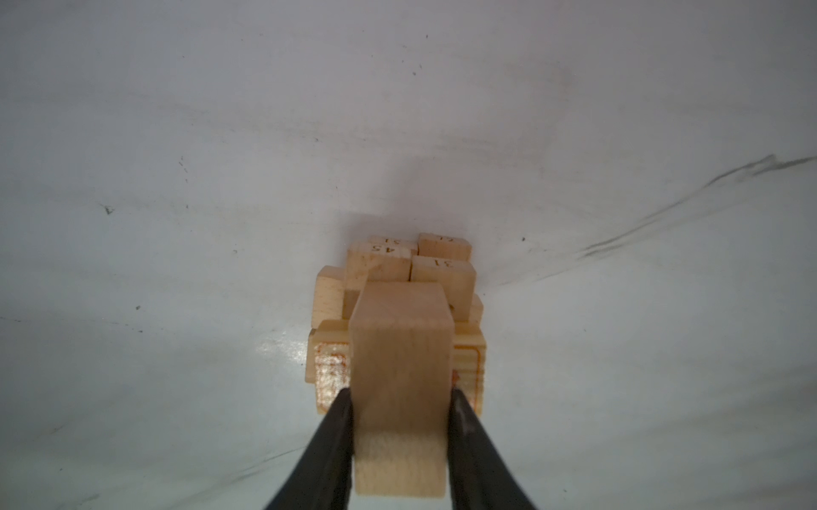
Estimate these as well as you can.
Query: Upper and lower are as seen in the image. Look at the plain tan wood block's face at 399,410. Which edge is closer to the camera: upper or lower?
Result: Upper.
